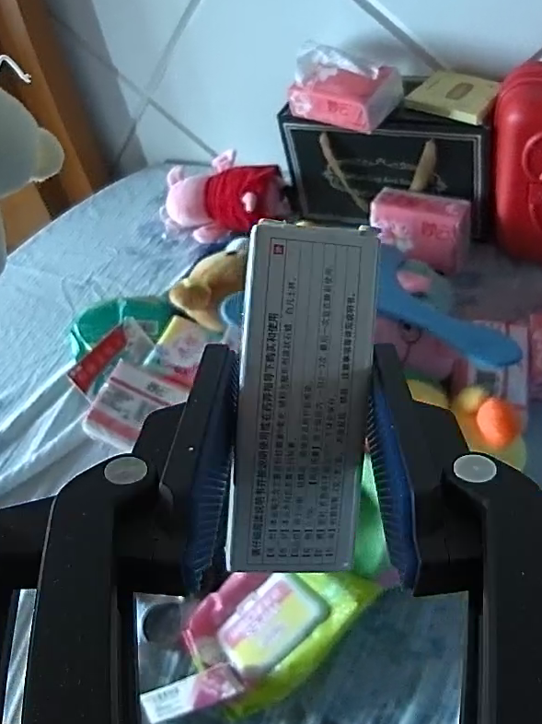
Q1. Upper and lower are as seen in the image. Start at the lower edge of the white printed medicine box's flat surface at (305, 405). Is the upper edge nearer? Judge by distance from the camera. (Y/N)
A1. Y

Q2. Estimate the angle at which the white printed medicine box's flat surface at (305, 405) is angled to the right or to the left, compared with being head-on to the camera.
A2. 5 degrees to the right

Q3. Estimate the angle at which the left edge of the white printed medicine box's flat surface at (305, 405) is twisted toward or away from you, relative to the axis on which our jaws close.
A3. 4 degrees toward me

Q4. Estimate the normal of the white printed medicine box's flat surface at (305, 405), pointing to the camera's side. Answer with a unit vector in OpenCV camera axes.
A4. [0.03, 0.14, -0.99]

